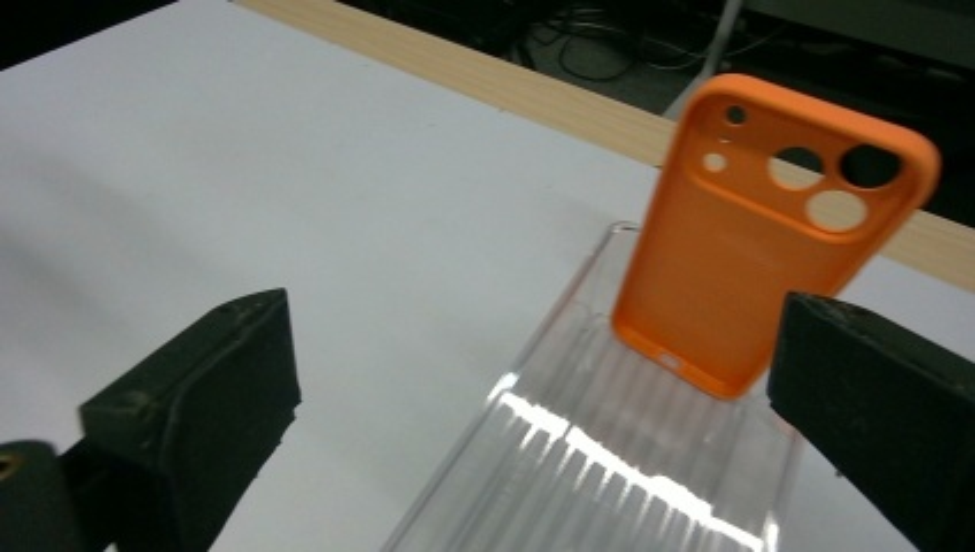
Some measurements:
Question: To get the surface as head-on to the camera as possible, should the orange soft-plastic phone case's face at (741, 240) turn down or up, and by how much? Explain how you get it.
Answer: Normal (right, down, forward): (-0.60, 0.58, -0.55)
Result: turn it up by 34°

